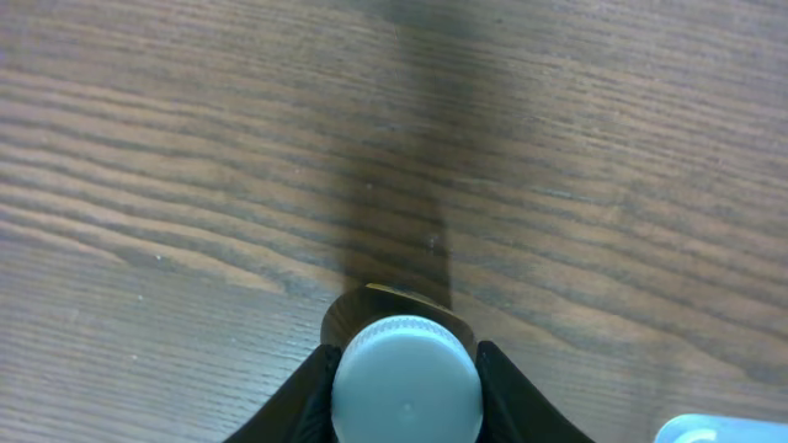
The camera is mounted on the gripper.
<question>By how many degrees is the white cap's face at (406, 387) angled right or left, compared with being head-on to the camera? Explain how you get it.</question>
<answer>Normal (right, down, forward): [0.03, -0.11, -0.99]
Result: right by 3 degrees</answer>
